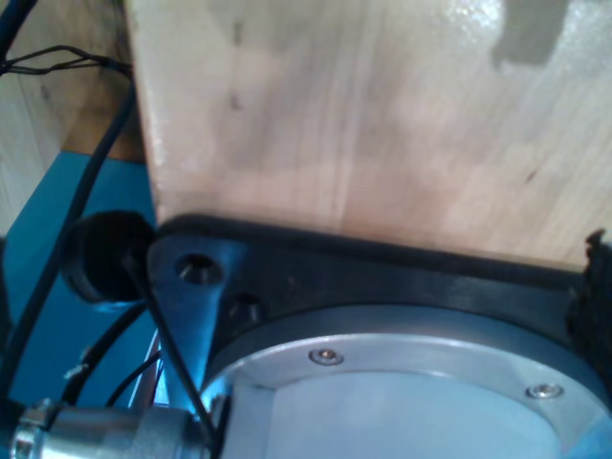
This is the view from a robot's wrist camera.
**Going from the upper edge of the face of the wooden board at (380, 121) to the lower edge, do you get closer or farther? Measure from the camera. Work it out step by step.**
Normal (right, down, forward): (-0.11, 0.71, -0.70)
Result: Farther

